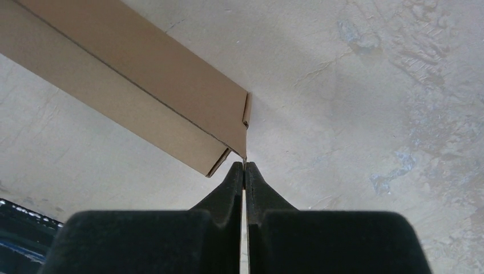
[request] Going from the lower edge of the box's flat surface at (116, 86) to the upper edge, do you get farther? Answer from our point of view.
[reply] No
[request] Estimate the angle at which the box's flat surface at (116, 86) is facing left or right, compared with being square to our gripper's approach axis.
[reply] Left by 6 degrees
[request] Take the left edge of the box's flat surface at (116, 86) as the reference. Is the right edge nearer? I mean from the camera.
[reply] Yes
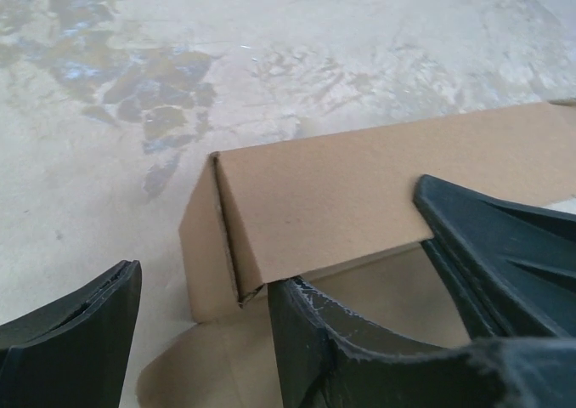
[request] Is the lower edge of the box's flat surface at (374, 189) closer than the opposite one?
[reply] Yes
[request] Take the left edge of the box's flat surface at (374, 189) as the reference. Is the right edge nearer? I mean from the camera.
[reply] No
